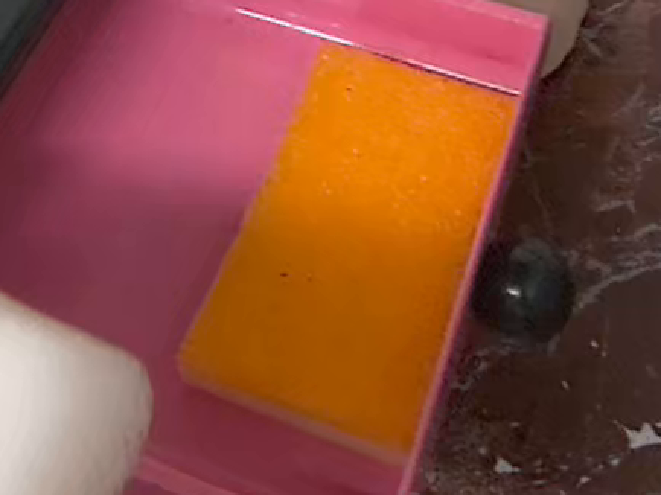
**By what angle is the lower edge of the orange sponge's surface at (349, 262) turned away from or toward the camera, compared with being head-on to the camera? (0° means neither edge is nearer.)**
29° toward the camera.

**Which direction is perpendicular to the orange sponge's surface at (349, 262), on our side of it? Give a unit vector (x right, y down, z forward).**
x=-0.09, y=-0.49, z=-0.87

